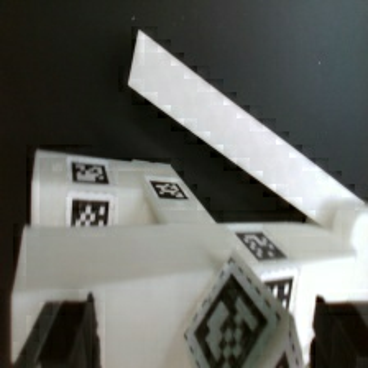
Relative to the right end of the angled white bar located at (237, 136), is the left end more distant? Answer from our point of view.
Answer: no
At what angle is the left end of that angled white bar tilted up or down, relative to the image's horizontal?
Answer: 37° up
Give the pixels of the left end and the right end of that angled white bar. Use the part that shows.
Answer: (133, 58) and (356, 223)
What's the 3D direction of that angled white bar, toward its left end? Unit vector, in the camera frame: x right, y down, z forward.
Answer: x=-0.92, y=-0.36, z=-0.14
